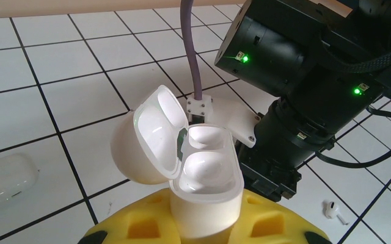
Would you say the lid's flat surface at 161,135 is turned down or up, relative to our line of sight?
Up
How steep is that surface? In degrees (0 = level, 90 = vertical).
48°
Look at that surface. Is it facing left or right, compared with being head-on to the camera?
Right
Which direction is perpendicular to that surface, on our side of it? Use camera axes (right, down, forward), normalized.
[0.85, -0.47, -0.23]
